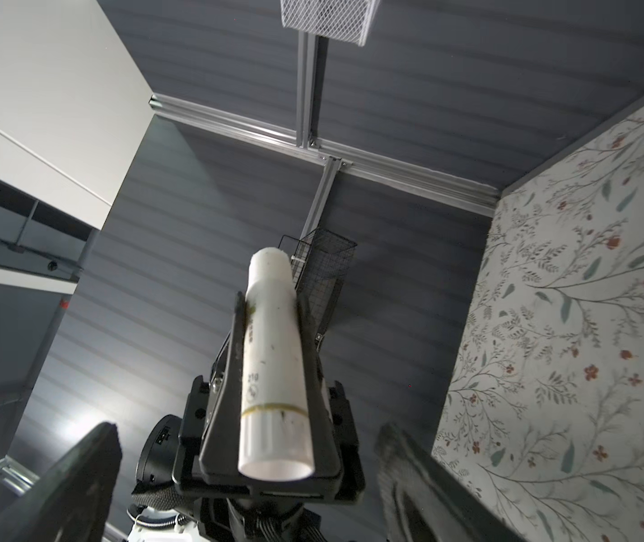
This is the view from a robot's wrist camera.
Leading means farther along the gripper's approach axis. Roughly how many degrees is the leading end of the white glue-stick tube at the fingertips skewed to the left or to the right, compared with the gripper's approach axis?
3 degrees right.
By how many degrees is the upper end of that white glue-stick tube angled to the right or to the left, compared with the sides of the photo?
1 degree left.
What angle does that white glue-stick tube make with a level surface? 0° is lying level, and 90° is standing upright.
20 degrees.
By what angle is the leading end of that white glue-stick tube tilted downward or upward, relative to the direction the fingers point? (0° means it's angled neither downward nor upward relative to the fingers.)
17 degrees up.
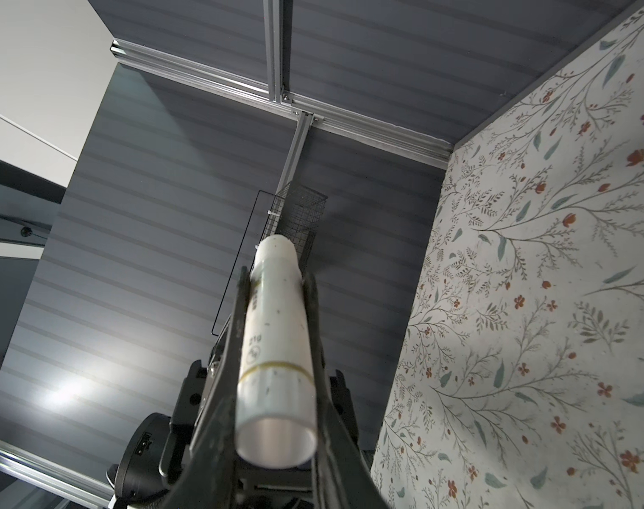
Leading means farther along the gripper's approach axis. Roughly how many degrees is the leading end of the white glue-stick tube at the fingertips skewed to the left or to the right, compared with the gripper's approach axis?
1 degree right.
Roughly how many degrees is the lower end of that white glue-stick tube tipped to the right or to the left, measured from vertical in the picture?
0 degrees.
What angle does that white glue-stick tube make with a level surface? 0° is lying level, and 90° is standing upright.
12 degrees.
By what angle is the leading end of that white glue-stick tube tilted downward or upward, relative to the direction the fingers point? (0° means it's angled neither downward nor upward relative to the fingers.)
7 degrees up.
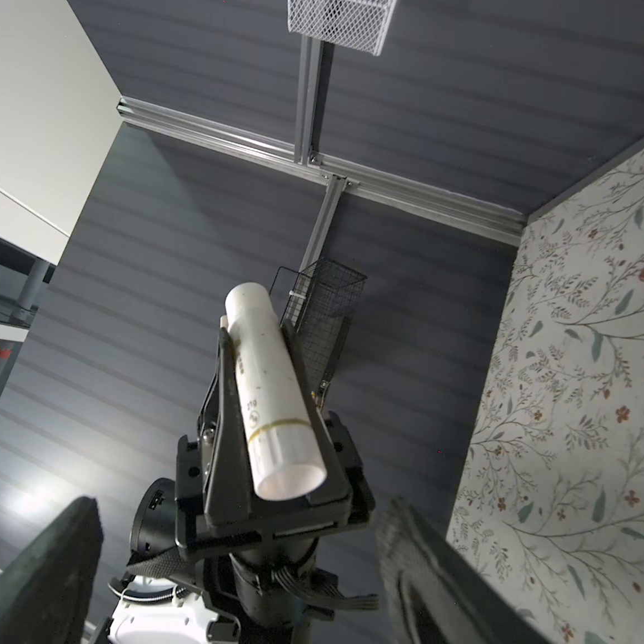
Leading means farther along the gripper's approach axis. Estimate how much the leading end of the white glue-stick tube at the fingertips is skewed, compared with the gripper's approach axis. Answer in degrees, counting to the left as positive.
10
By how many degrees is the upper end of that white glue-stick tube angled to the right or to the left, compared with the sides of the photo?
15 degrees left.
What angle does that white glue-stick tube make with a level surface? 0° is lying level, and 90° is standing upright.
30 degrees.
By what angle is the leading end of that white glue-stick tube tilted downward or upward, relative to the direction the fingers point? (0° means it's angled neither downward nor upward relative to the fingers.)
16 degrees up.
